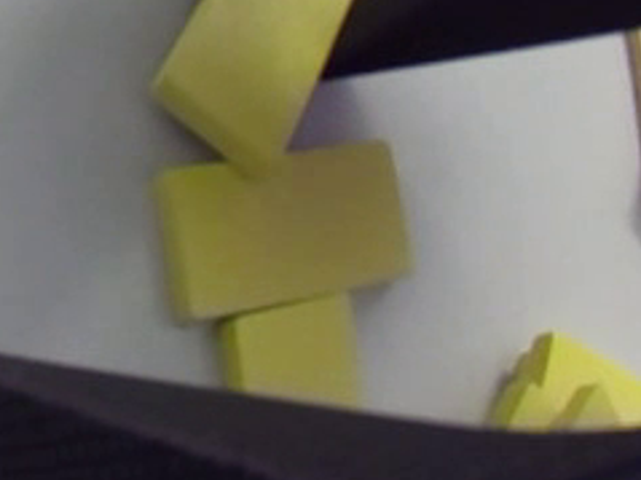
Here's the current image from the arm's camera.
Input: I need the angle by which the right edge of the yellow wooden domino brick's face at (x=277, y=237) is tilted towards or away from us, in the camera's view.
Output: 32 deg away from us
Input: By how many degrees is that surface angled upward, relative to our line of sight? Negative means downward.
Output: 13
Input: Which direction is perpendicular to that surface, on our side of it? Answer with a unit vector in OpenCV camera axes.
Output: (0.55, -0.19, -0.81)
